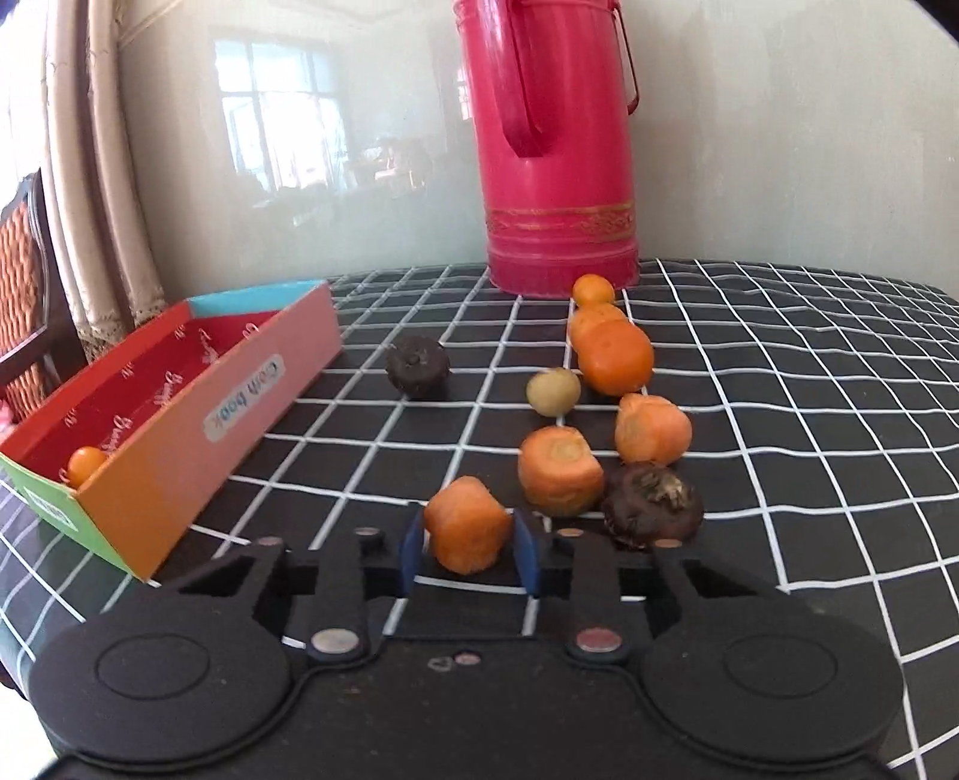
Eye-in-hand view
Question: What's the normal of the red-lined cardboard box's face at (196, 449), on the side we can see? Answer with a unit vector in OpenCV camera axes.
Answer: [0.97, 0.05, -0.22]

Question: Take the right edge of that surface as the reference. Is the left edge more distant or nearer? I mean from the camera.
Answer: nearer

